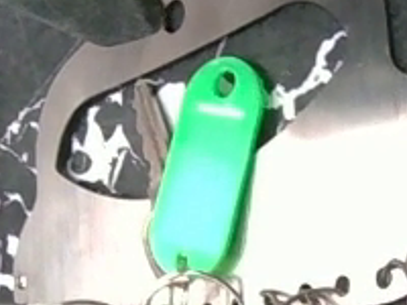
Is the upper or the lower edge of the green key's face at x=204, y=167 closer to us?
The lower edge
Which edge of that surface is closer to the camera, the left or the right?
The right edge
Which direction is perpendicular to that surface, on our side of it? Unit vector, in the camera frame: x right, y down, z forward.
[-0.67, -0.21, -0.71]
